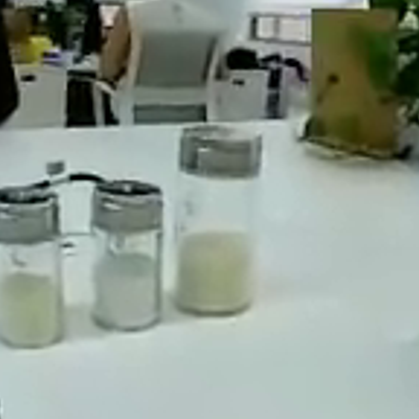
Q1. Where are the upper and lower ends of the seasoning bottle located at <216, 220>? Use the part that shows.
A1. <219, 127> and <213, 313>

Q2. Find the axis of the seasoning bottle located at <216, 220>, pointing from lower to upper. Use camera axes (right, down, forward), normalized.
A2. [0.03, -0.96, -0.27]

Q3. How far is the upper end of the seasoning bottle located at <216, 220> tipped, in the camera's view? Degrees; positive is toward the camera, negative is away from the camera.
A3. 17

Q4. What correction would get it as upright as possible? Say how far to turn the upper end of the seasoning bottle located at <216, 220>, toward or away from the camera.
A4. 0 deg

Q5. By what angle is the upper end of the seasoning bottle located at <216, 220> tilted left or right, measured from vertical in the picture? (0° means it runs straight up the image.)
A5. 2 deg right

